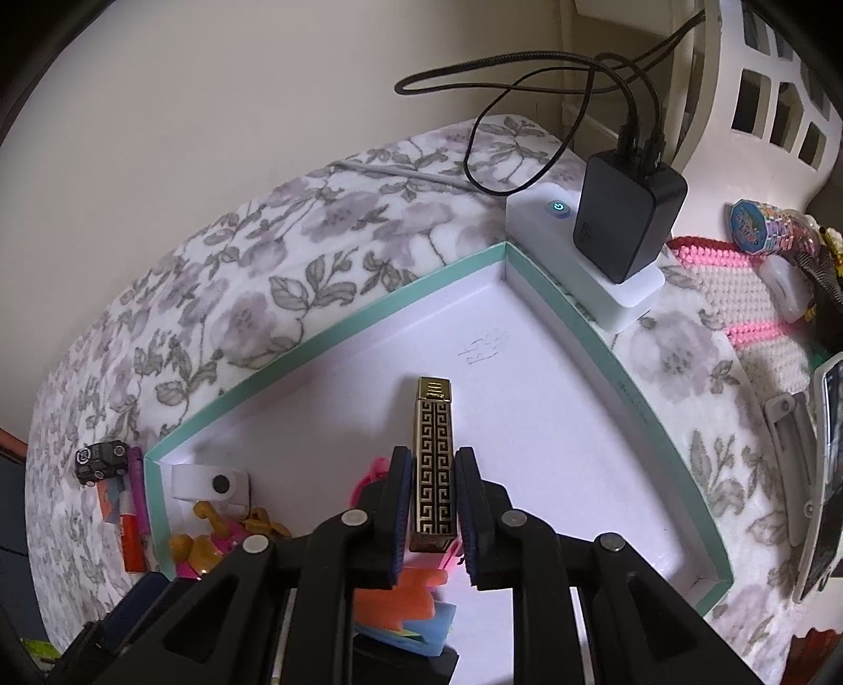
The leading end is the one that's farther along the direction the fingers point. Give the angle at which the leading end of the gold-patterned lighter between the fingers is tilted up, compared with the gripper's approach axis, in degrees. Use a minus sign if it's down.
31

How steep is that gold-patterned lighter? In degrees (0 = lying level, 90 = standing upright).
19°.

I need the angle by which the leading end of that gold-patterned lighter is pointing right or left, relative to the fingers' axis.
0°.

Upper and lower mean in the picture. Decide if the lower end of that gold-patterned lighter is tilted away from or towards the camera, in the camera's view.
Towards.

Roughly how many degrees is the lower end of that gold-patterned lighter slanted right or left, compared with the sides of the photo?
0°.

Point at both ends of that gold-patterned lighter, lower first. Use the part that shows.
(x=433, y=553) and (x=432, y=377)

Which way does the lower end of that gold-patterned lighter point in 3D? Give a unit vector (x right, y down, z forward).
(-0.02, 0.66, -0.75)

